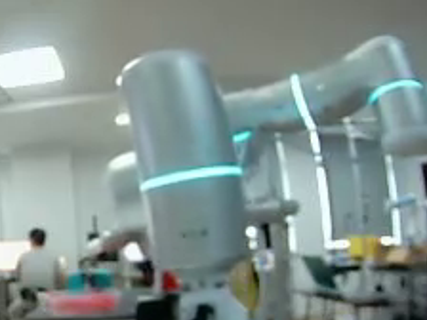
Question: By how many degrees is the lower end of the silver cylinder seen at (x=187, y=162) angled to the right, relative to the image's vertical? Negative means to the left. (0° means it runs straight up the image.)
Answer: 10

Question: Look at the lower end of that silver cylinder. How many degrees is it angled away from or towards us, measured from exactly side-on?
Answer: towards by 8 degrees

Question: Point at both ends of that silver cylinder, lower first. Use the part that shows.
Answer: (x=201, y=276) and (x=159, y=51)

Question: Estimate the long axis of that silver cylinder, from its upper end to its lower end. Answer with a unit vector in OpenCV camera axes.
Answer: x=0.17, y=0.98, z=-0.12

